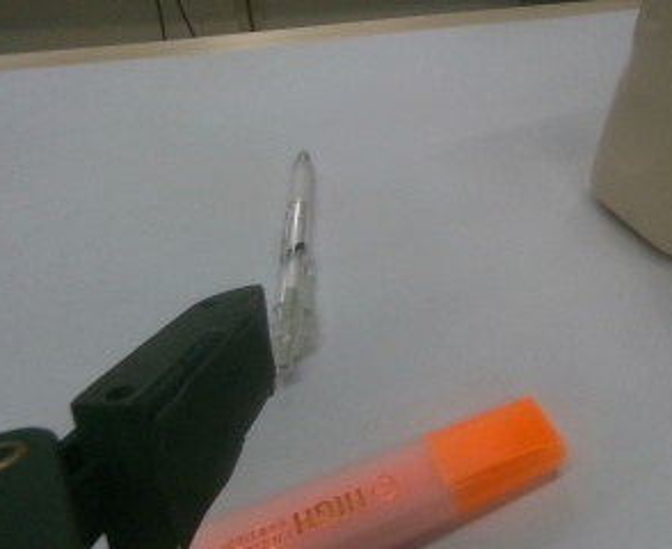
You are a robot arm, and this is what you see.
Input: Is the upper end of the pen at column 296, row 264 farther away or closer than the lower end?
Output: Farther away
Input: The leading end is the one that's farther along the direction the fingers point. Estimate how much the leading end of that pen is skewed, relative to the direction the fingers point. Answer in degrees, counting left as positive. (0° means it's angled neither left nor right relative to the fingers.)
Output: 11
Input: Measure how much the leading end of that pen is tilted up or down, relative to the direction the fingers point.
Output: 27 deg up
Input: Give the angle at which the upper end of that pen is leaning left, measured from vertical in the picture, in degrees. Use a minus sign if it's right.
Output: -4
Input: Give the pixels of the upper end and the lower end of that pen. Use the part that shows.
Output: column 303, row 151 and column 289, row 376
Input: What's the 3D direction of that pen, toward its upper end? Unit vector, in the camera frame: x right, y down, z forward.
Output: x=-0.01, y=-0.69, z=0.72
